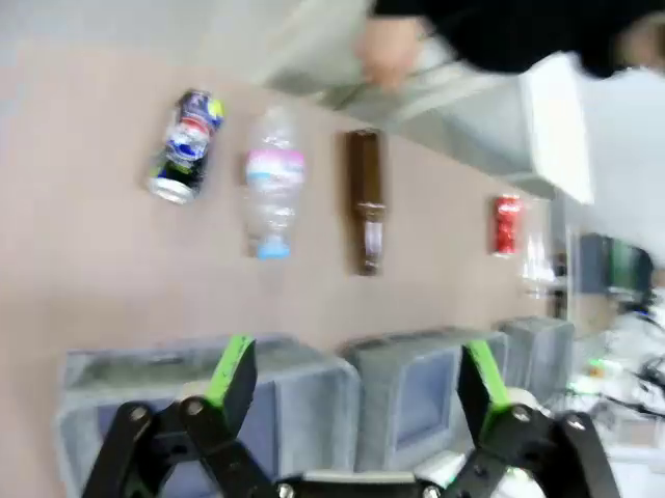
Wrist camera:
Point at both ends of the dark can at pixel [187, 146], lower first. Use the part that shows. [170, 201] and [206, 91]
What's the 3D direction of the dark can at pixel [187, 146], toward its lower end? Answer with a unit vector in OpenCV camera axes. x=-0.20, y=0.97, z=-0.15
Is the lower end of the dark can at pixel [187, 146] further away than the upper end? No
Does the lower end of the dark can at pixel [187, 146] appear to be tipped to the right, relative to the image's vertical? No
